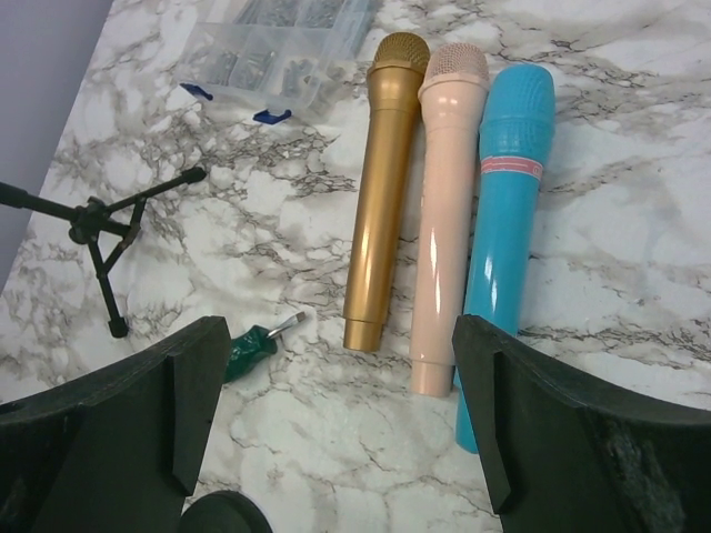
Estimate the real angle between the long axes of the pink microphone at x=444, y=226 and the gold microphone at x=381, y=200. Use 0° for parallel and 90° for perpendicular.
2 degrees

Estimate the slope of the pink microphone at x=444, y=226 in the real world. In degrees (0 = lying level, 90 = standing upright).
3 degrees

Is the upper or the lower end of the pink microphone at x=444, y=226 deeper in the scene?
the upper end

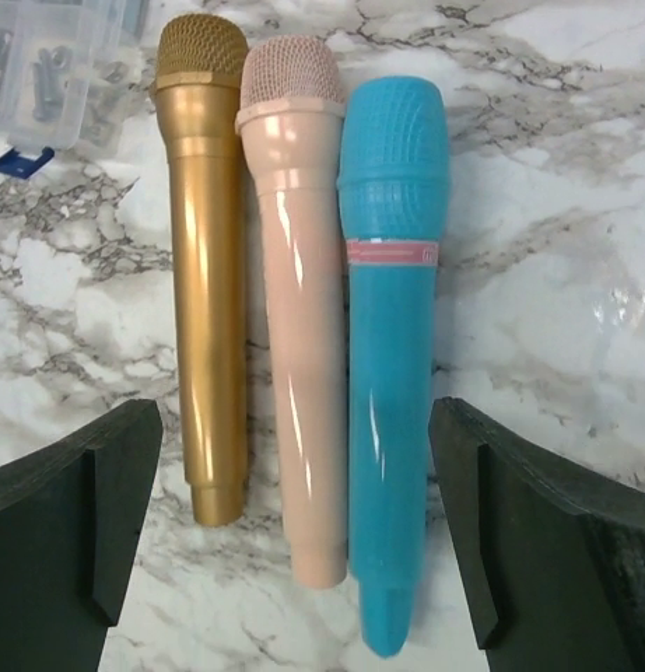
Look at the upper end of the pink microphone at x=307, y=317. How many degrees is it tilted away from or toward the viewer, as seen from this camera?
4 degrees toward the viewer

